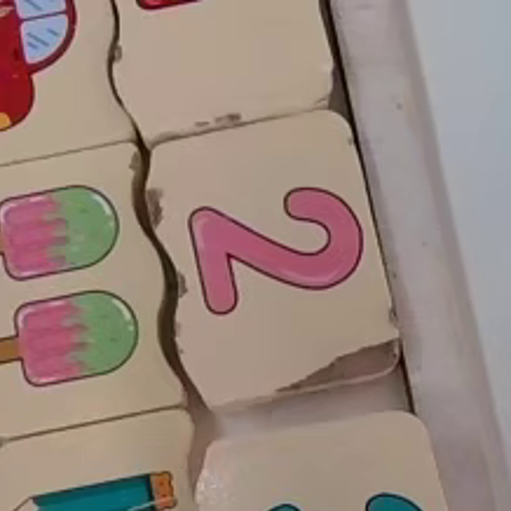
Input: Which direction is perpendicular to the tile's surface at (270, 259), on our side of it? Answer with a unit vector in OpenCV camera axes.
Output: x=-0.02, y=-0.36, z=-0.93
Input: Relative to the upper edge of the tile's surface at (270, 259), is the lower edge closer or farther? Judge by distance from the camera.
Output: closer
